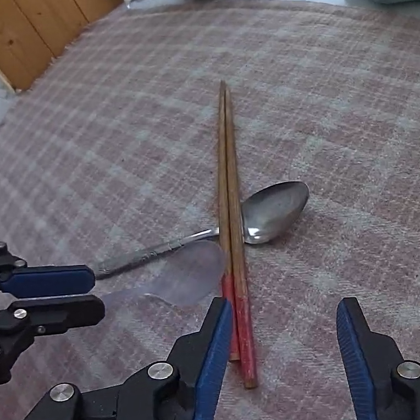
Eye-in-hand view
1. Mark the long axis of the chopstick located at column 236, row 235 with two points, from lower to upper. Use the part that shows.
column 251, row 388 and column 227, row 80
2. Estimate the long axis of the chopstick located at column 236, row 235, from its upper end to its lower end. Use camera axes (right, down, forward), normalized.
[0.02, 0.83, -0.56]
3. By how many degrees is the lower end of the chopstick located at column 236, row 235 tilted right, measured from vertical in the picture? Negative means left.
4
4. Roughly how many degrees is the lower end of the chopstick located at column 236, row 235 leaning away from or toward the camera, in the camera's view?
toward the camera by 38°
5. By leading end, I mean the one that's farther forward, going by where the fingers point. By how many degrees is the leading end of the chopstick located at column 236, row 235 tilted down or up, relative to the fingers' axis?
up by 43°
